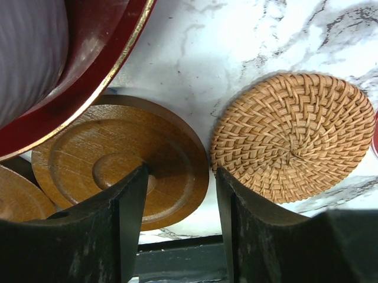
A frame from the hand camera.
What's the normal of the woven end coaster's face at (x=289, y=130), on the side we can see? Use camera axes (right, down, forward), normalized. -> x=0.02, y=0.55, z=-0.84
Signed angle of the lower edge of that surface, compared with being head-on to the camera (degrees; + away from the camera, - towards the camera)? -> 33
